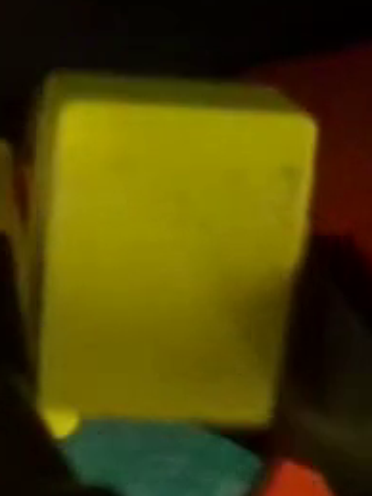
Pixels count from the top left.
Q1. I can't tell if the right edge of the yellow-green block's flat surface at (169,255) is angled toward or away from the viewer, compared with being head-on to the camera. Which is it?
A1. Away

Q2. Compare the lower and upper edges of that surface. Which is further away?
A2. Lower

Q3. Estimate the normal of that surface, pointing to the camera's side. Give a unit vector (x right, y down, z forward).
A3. x=0.16, y=0.24, z=-0.96

